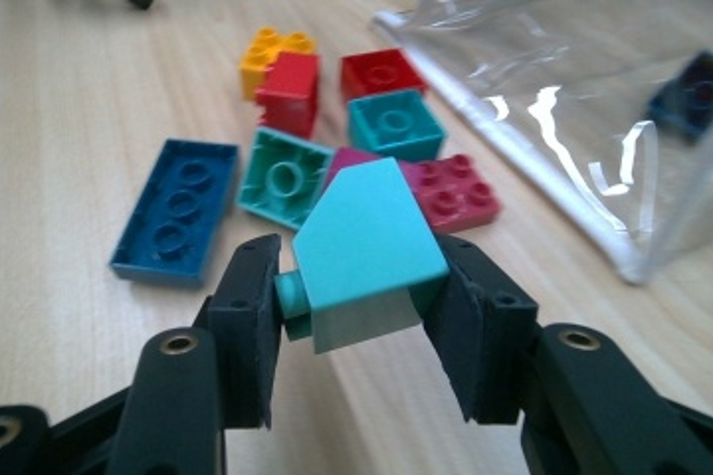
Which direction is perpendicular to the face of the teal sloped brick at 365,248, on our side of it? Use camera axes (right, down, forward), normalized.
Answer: (-0.01, -0.46, -0.89)
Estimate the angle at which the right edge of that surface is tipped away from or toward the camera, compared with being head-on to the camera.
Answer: 0°.
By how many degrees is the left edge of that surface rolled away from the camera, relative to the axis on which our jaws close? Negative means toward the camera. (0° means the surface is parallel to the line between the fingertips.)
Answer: 6
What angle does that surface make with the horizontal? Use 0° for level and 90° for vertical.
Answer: 9°.
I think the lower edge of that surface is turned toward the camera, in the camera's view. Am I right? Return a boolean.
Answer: True
